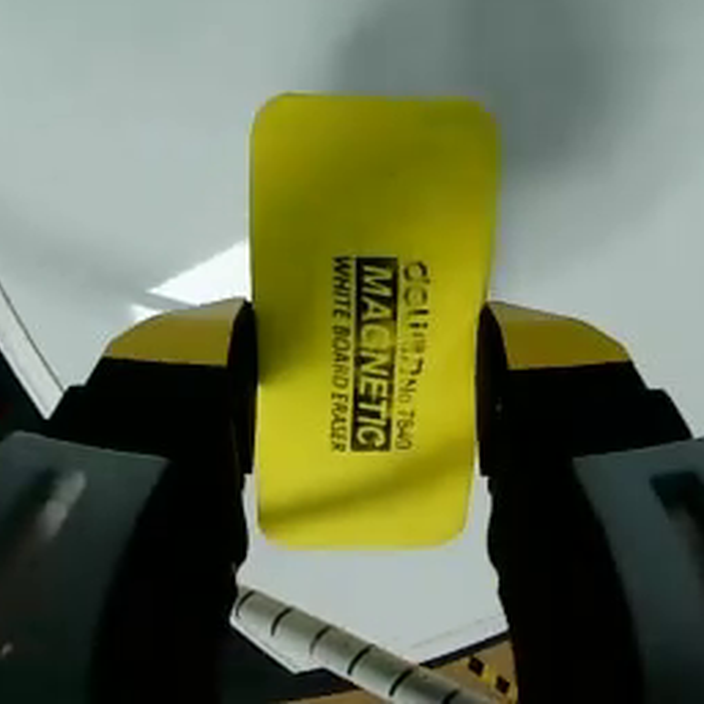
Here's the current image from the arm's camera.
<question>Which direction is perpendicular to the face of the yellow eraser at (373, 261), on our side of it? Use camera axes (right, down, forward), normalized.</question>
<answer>[0.04, 0.34, -0.94]</answer>
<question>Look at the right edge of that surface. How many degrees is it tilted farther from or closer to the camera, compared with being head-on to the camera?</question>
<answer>farther from the camera by 5 degrees</answer>
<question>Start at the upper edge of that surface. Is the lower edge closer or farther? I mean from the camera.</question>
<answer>farther</answer>
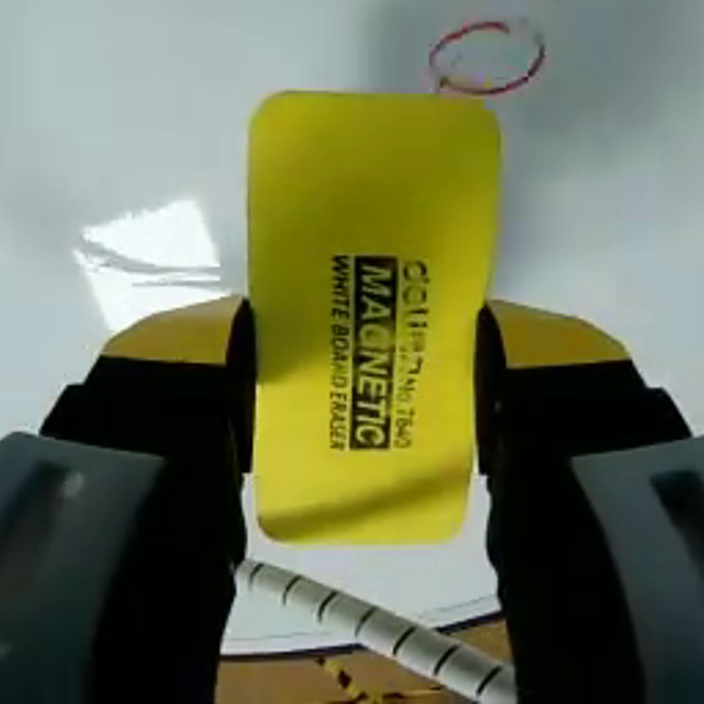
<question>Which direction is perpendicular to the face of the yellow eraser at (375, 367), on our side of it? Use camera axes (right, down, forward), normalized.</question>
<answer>[0.03, 0.48, -0.87]</answer>
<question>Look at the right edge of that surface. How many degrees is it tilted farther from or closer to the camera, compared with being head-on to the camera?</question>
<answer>farther from the camera by 4 degrees</answer>
